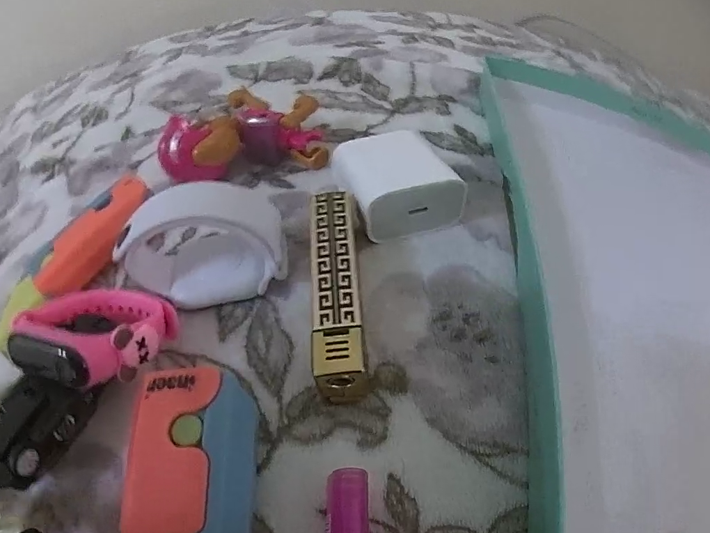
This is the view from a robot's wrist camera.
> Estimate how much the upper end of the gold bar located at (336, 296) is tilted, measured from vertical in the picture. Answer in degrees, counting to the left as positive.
3
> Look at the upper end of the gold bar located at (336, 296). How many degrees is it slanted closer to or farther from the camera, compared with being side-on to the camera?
farther from the camera by 38°
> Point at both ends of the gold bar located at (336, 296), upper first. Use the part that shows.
(331, 191) and (341, 403)
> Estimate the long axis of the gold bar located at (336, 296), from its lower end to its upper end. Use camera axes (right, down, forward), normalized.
[-0.06, -0.77, 0.63]
